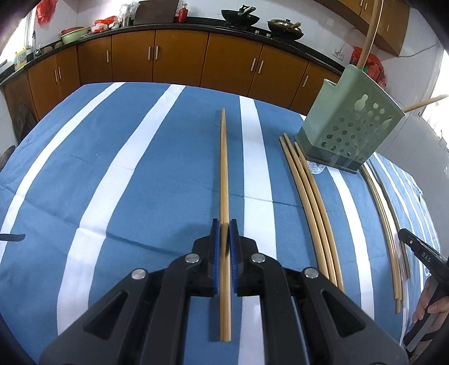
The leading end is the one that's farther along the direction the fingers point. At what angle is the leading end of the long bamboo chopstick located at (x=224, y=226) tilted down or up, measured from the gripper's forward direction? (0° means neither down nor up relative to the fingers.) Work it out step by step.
Ends: upper (x=223, y=108); lower (x=225, y=342)
Axis, lower to upper (right, down, forward): [-0.01, -0.78, 0.63]
Fingers: [-0.01, -0.26, 0.97]
Result: Up by 36°.
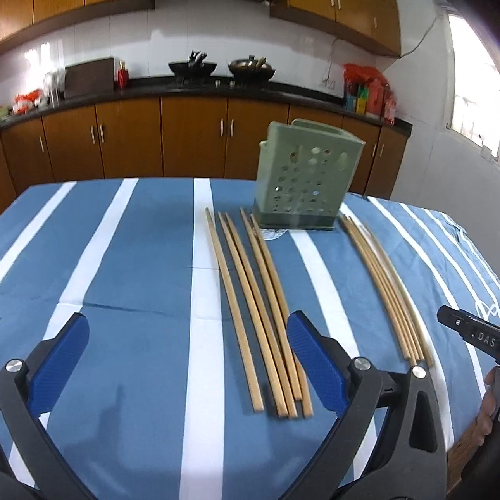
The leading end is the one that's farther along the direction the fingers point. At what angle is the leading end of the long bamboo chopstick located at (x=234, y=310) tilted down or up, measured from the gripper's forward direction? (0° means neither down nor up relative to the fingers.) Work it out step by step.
Ends: upper (x=206, y=207); lower (x=259, y=411)
Axis, lower to upper (right, down, forward): [-0.28, -0.64, 0.71]
Fingers: [-0.25, -0.27, 0.93]
Result: Up by 25°.
